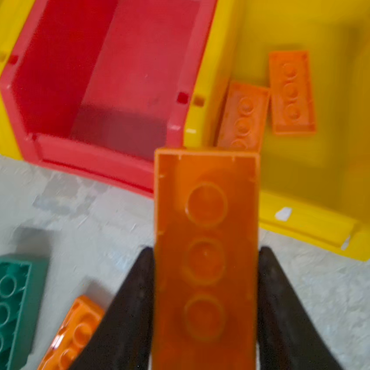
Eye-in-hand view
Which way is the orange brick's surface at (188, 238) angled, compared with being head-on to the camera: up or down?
down
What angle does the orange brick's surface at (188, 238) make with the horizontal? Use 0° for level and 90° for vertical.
11°
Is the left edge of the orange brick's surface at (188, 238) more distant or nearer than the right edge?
more distant
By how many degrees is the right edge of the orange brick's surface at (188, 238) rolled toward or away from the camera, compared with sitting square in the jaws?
7° toward
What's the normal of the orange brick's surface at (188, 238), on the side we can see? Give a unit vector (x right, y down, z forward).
x=-0.17, y=0.14, z=-0.98
